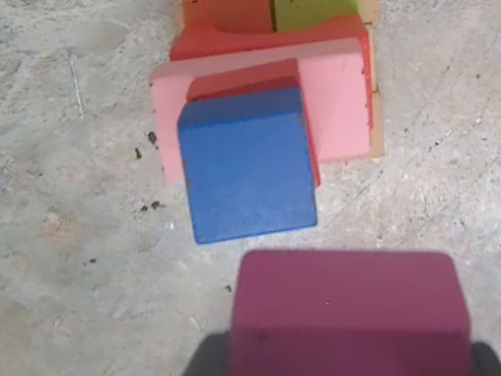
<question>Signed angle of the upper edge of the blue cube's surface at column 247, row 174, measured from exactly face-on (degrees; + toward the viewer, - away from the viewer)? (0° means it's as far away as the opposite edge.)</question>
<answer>21</answer>
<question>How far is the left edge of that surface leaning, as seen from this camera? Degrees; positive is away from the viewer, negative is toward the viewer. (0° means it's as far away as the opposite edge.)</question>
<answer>4</answer>
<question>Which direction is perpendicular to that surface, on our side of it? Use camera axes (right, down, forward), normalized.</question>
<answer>(-0.06, 0.38, -0.92)</answer>
